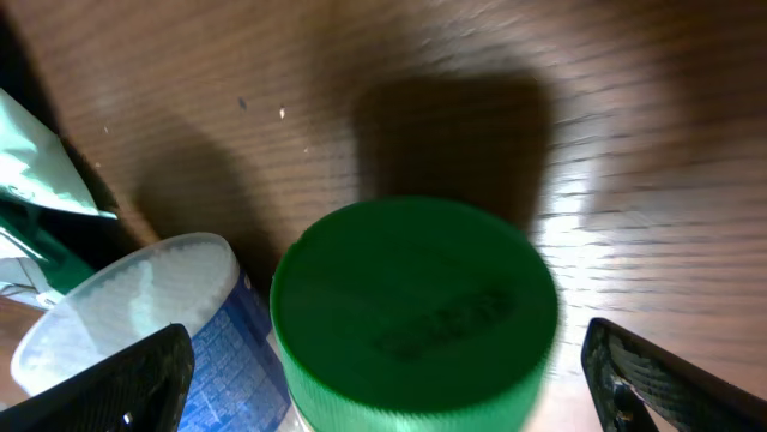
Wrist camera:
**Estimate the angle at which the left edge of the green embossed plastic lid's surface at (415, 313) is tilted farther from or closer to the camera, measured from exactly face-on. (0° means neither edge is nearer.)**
0°

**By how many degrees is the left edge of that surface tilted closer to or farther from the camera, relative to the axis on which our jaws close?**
4° farther from the camera

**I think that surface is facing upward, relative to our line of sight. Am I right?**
Yes

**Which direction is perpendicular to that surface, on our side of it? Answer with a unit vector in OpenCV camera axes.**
(-0.06, -0.69, -0.72)

